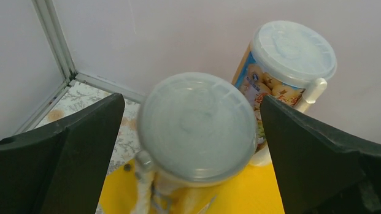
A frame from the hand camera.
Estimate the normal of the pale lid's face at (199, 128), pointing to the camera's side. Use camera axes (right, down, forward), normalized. (0.15, -0.54, -0.83)
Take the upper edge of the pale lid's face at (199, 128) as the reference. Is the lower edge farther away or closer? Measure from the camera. closer
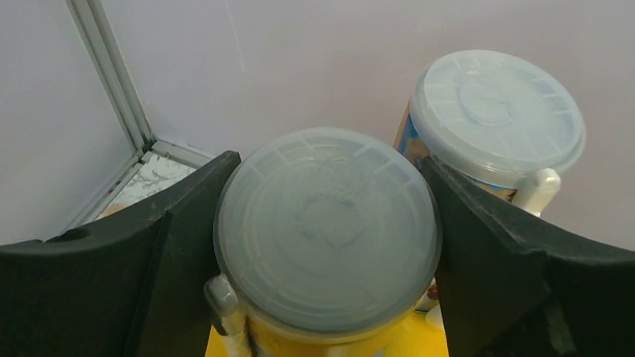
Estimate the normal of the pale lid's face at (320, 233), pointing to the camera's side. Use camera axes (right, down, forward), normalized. (0.02, -0.55, -0.83)
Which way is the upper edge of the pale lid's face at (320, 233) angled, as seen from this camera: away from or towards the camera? away
